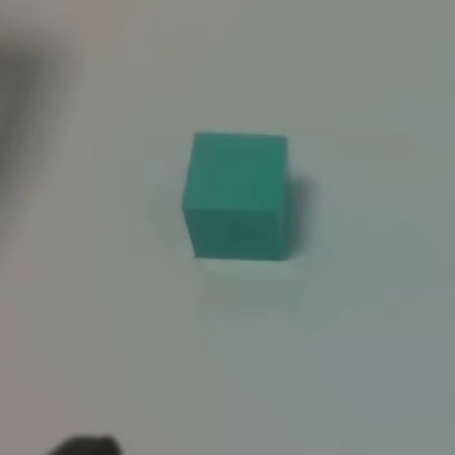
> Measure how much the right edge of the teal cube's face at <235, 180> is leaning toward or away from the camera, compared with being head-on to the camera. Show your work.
Normal (right, down, forward): (-0.10, -0.54, -0.84)
Result: toward by 6 degrees
